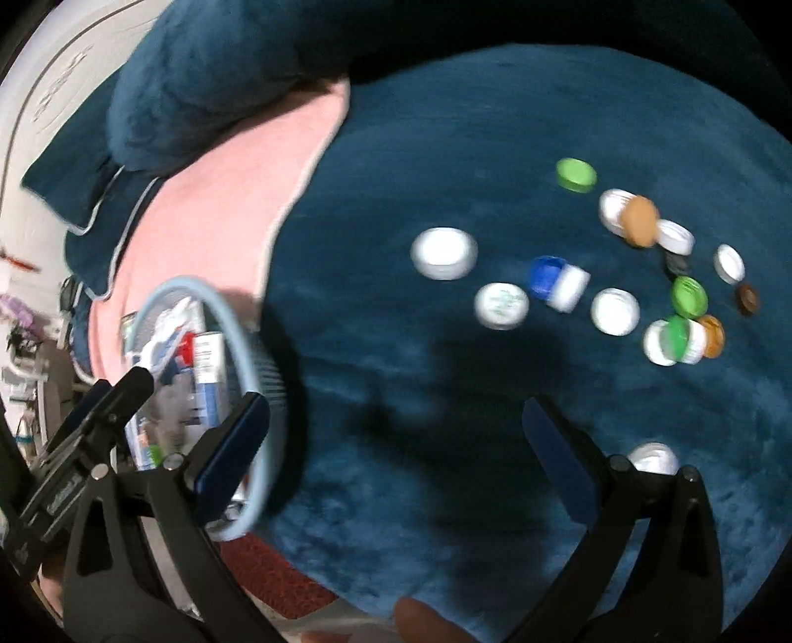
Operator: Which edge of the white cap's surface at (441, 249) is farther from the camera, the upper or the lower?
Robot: Upper
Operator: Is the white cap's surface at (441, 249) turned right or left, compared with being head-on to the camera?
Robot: Left
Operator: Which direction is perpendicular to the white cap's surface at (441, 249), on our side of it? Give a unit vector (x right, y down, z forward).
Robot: x=-0.27, y=-0.21, z=-0.94
